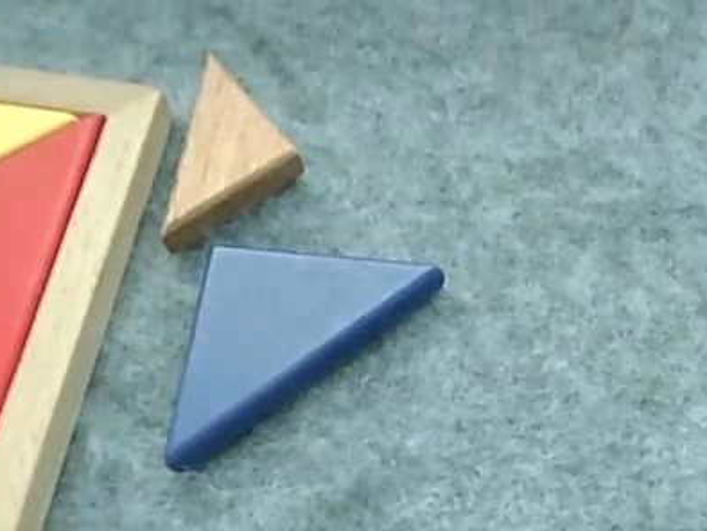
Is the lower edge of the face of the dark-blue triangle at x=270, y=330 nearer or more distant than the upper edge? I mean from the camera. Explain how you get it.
Normal (right, down, forward): [-0.13, -0.51, -0.85]
Result: Nearer.
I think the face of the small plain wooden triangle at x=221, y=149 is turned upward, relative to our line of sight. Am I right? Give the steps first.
Normal (right, down, forward): [-0.14, -0.51, -0.85]
Result: Yep.
